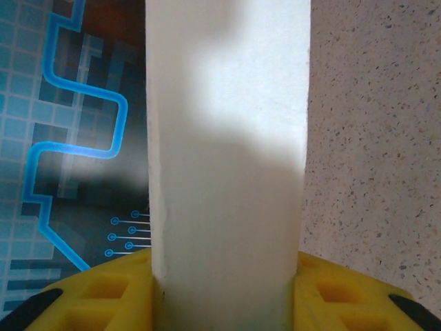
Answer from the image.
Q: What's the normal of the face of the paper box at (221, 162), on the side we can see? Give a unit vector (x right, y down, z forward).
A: (0.05, 0.09, -0.99)
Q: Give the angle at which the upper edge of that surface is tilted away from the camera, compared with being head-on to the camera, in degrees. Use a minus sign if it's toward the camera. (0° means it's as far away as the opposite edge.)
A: -4
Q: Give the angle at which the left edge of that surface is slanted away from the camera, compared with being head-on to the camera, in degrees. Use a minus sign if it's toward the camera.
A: -3
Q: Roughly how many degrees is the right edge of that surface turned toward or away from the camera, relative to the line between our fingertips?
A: 4° away
